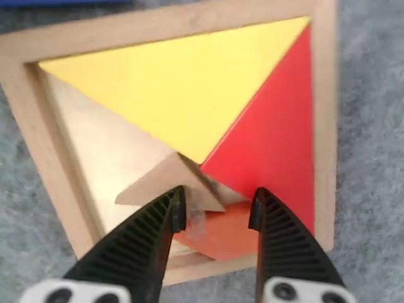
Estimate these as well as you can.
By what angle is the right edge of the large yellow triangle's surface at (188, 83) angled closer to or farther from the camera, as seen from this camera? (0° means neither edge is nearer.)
Farther by 3 degrees.
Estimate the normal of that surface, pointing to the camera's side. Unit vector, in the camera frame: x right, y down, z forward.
(0.09, 0.33, -0.94)
